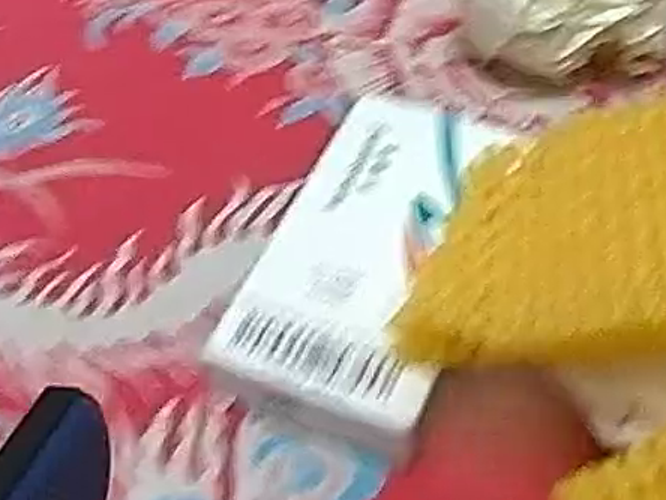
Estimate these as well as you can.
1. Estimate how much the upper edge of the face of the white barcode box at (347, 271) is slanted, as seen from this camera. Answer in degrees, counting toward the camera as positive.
-37
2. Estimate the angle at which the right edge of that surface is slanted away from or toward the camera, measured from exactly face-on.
Toward the camera by 4°.
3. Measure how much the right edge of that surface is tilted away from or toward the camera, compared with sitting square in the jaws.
0°.
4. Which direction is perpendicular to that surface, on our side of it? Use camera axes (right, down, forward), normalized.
x=-0.07, y=-0.61, z=-0.79
